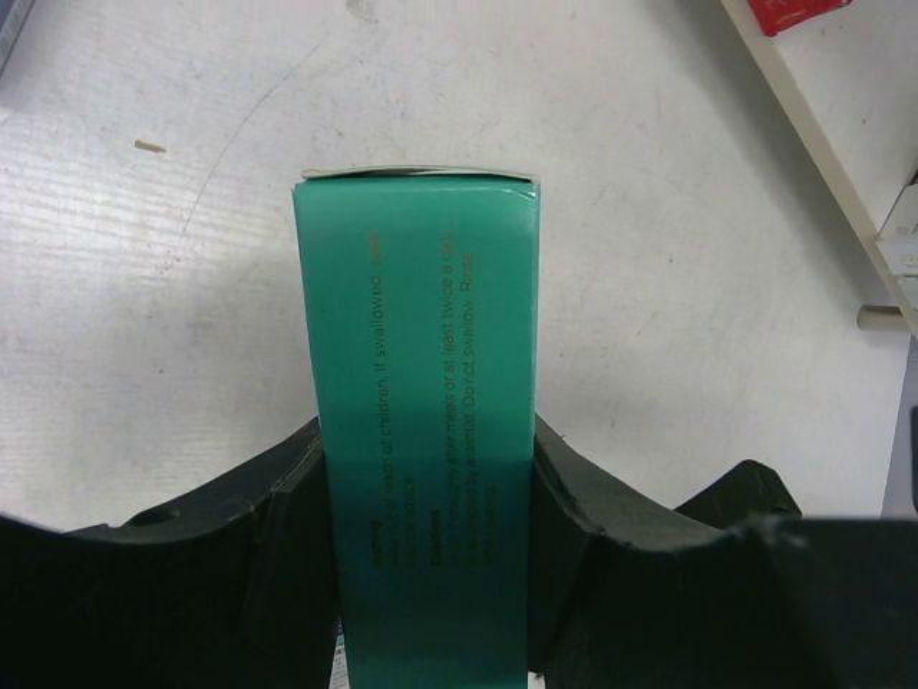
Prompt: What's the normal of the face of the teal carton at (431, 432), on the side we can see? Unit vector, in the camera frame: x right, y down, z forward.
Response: x=0.01, y=0.26, z=-0.97

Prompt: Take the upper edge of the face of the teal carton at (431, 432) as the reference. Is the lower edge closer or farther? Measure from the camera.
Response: farther

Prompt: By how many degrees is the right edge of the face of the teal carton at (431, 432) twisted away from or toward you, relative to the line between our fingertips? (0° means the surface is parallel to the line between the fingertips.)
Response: 1° away

